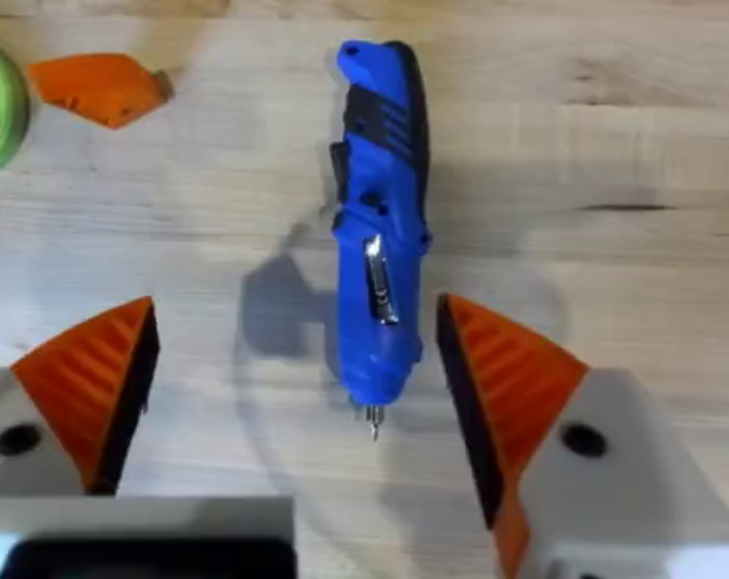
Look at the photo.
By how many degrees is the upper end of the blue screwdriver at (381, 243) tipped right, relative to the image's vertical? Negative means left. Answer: 3
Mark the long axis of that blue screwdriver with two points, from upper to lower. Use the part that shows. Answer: (390, 39) and (372, 438)
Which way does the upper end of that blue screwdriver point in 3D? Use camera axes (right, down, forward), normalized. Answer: (0.04, -1.00, -0.05)
